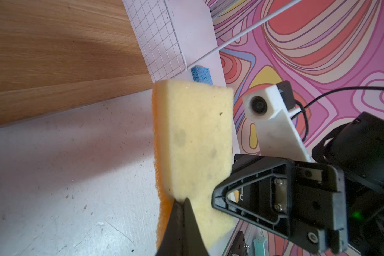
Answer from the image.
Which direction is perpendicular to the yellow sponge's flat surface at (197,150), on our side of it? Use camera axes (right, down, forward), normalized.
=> (0.65, 0.11, -0.76)
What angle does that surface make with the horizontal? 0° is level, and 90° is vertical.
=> 22 deg
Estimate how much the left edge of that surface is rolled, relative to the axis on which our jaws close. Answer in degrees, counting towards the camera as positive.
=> 35
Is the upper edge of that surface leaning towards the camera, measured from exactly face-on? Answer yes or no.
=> Yes
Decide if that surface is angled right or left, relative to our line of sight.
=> Right
